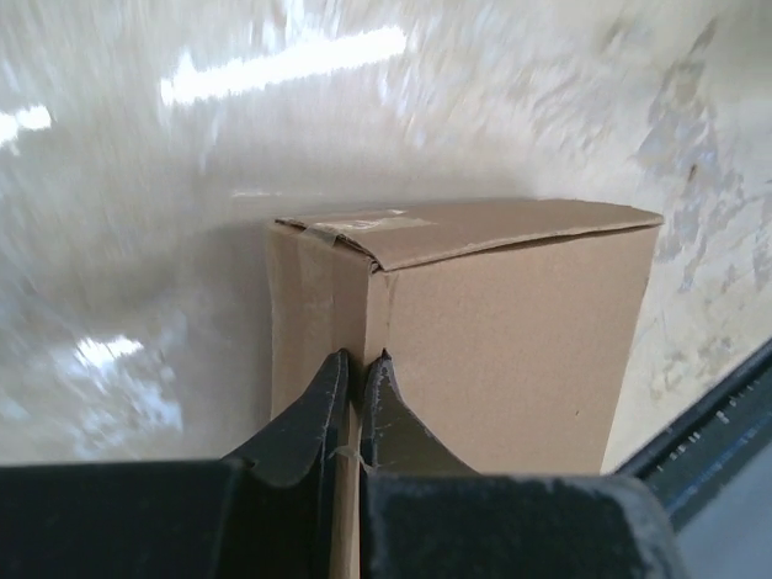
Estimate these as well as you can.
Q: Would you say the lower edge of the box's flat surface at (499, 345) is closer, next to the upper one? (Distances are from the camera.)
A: no
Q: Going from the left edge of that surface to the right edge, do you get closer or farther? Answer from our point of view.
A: farther
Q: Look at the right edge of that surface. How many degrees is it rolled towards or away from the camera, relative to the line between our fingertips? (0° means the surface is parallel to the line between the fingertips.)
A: away from the camera by 36 degrees
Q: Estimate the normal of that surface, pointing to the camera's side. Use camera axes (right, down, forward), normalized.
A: x=0.60, y=0.27, z=-0.75
